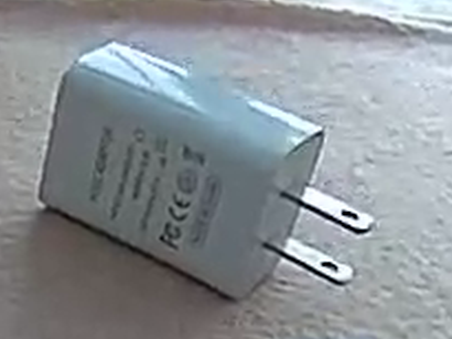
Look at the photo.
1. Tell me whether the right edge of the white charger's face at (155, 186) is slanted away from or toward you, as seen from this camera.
Toward me.
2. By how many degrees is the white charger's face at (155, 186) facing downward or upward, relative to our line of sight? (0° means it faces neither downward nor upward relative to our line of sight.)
22 deg downward.
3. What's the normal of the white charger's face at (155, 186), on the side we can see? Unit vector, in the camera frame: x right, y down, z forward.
(-0.45, 0.32, -0.84)
